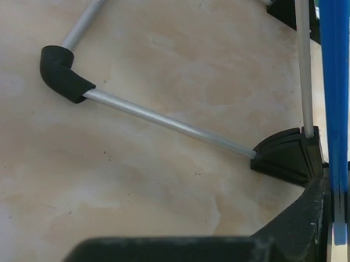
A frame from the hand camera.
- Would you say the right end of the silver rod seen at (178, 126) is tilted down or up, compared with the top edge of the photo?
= Down.
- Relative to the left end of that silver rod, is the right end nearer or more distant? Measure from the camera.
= More distant.
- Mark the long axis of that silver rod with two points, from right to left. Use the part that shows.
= (256, 155) and (85, 92)
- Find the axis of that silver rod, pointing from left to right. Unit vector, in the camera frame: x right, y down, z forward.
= (0.92, 0.36, 0.14)
